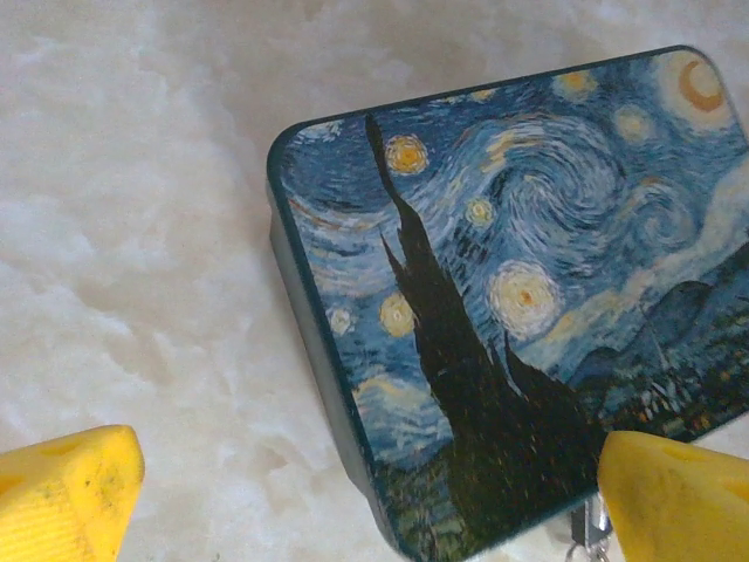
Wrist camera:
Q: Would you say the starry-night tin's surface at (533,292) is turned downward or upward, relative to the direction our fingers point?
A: Up
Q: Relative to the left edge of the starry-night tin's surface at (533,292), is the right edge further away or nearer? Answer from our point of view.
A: Further away
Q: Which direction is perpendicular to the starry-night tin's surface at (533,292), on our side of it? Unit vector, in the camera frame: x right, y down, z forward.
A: (0.24, -0.17, -0.96)
